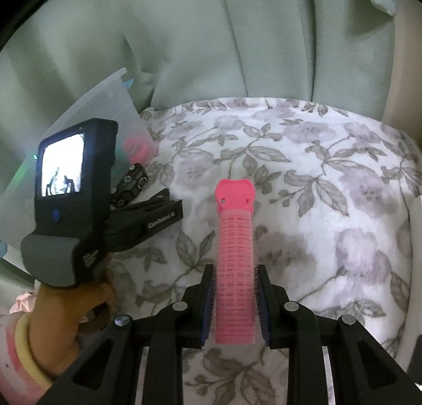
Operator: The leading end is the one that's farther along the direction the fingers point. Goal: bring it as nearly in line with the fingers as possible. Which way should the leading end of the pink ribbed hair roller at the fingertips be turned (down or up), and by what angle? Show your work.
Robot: Ends: upper 236,178; lower 233,344
Axis, lower to upper (right, down, forward): [0.08, -0.85, 0.53]
Fingers: [0.11, -0.17, 0.98]
Result: Turn it 48° down
